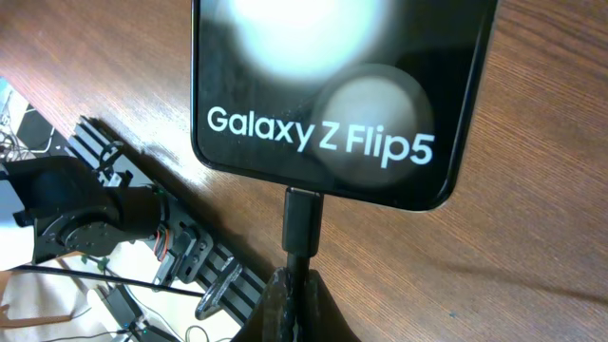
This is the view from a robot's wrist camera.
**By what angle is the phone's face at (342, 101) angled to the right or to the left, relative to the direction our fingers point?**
To the left by 20°

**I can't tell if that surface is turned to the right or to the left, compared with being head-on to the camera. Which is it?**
To the left

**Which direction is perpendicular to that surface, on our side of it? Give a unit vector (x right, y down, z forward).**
x=-0.33, y=0.19, z=-0.92

